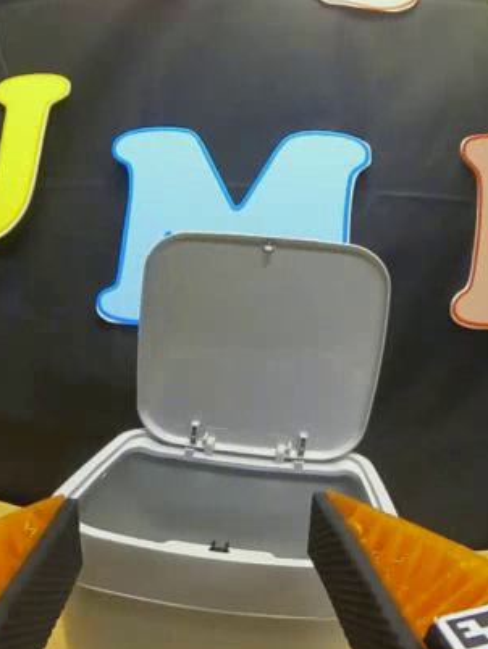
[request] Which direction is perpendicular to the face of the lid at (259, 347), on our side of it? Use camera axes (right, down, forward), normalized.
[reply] x=-0.10, y=0.23, z=-0.97
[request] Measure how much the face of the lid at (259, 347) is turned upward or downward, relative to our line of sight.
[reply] 16 degrees down
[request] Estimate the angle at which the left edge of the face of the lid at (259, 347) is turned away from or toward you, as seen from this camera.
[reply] 4 degrees away
